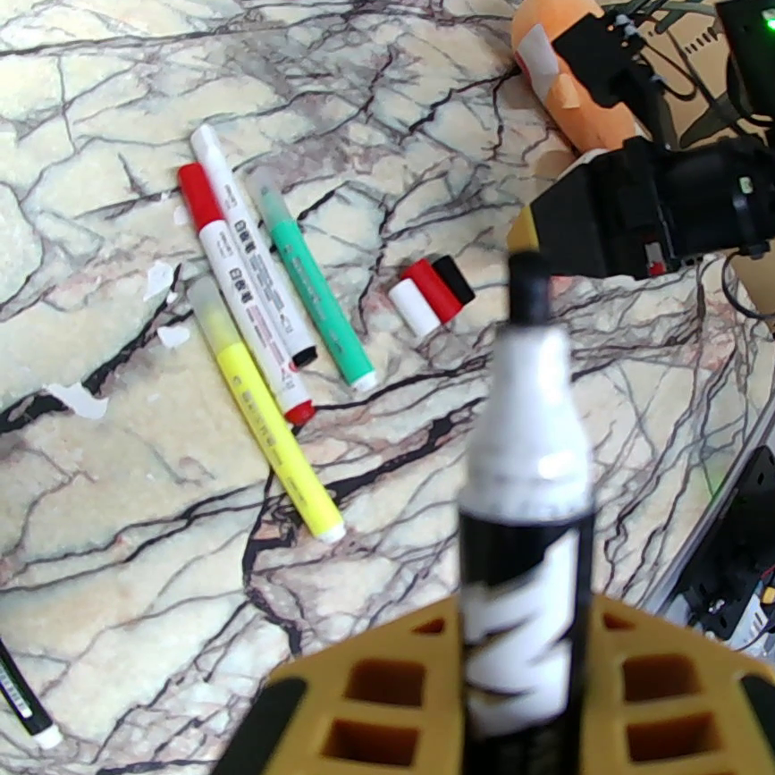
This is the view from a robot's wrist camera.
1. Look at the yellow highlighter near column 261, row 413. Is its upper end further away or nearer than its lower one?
Further away.
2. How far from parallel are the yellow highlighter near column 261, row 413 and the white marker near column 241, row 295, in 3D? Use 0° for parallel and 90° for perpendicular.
1°.
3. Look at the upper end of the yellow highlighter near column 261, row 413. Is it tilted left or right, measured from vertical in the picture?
Left.
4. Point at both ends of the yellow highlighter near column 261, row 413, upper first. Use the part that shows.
column 196, row 280 and column 337, row 540
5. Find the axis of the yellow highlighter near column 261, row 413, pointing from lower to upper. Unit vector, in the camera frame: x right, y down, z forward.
[-0.51, -0.86, 0.10]
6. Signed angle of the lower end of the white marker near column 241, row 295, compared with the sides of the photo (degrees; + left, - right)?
-25
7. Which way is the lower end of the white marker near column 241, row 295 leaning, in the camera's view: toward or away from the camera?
Toward.
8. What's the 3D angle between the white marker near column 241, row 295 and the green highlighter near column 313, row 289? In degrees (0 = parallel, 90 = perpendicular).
0°.
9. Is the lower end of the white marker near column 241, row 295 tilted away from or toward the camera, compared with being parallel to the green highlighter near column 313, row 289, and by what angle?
0°.
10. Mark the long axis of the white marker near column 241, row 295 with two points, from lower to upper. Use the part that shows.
column 306, row 422 and column 186, row 165
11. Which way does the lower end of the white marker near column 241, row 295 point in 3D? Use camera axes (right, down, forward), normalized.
[0.50, 0.86, -0.09]
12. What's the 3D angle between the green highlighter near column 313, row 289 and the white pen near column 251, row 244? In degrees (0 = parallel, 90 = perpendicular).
0°.
